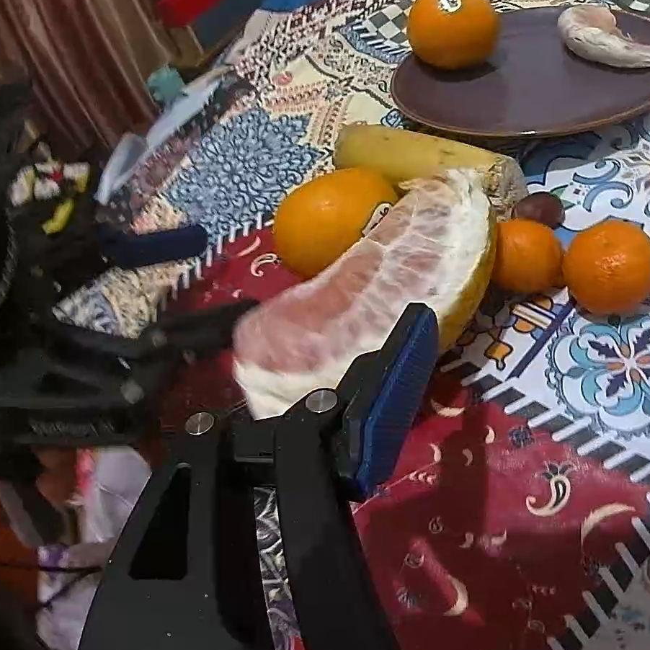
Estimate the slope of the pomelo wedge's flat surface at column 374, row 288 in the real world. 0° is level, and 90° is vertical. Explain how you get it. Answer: Normal (right, down, forward): (-0.44, -0.43, -0.79)
Up: (-0.46, -0.45, -0.77)
Result: 2 degrees.
